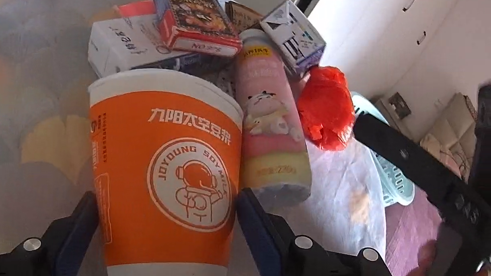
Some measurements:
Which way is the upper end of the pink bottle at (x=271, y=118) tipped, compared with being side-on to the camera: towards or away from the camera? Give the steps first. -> Ends: upper (x=249, y=29); lower (x=283, y=209)
Axis, lower to upper (right, down, forward): x=-0.08, y=-0.82, z=0.57
Result: Away from the camera
